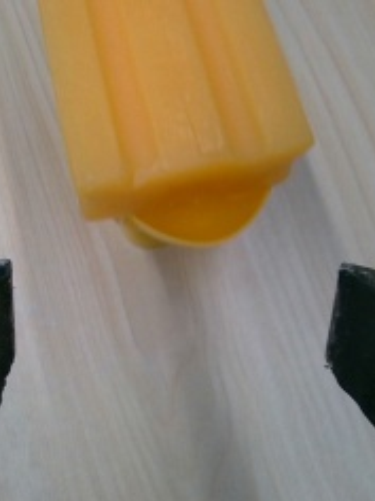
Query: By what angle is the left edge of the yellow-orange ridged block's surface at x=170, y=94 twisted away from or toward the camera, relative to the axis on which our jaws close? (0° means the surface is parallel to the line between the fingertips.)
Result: 0°.
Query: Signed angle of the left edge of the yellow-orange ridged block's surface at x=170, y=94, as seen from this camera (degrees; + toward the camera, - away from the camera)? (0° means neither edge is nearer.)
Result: 6
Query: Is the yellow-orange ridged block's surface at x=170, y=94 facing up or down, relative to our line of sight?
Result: Up.
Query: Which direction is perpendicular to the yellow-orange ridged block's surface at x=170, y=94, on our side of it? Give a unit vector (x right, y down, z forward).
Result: [0.13, -0.26, -0.96]
